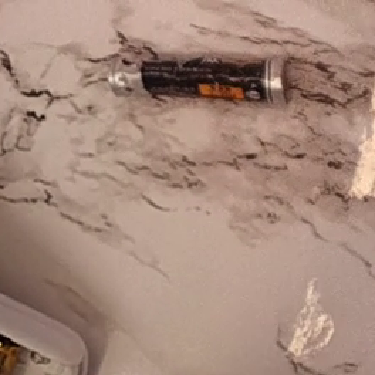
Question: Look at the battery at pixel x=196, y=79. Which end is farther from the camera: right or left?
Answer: Left

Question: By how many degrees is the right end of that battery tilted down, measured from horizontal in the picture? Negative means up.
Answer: 3

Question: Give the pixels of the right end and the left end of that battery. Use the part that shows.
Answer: x=285, y=86 and x=108, y=77

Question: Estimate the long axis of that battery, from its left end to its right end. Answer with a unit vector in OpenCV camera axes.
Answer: (0.94, 0.11, -0.32)

